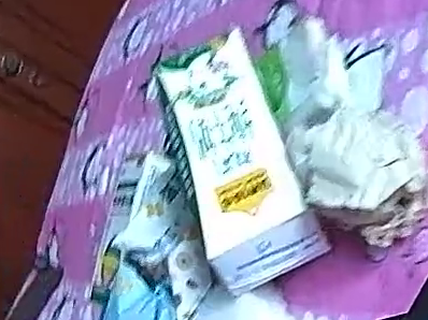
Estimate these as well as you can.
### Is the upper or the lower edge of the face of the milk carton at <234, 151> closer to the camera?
lower

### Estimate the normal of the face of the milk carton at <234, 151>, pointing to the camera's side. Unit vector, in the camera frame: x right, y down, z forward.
[-0.28, -0.61, -0.74]

